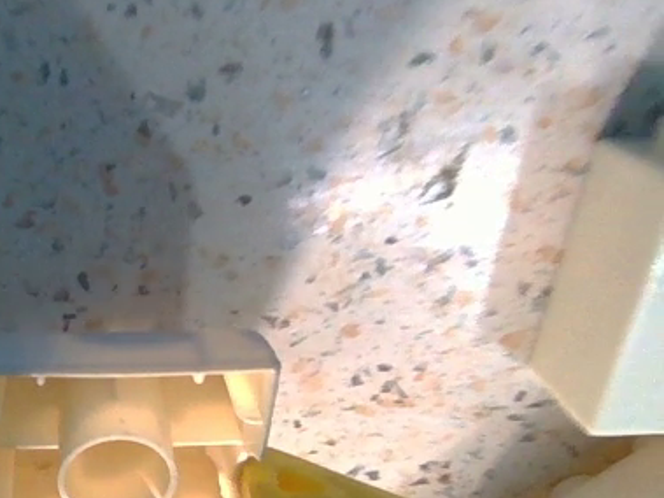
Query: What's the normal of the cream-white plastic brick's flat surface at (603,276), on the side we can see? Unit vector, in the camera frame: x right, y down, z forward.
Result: (-0.93, 0.03, -0.35)
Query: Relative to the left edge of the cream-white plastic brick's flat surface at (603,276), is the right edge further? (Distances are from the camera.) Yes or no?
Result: No
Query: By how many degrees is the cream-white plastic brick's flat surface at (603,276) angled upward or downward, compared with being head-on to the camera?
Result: Downward by 4°
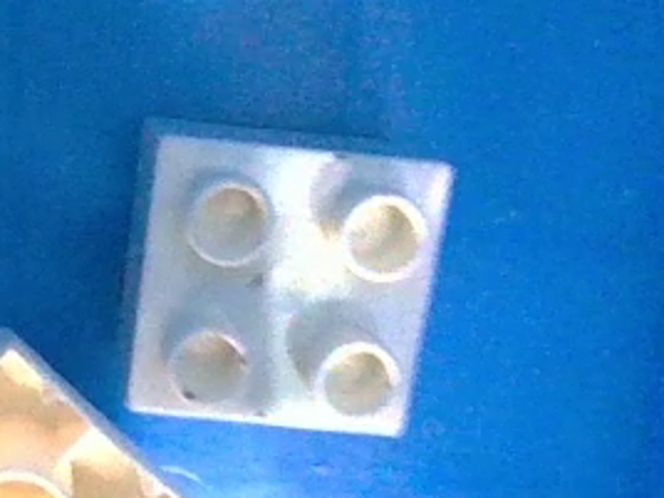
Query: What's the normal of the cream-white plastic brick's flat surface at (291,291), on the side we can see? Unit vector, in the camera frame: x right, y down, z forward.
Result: (0.25, 0.19, -0.95)
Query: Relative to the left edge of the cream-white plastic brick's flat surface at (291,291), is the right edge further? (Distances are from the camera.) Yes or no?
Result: Yes
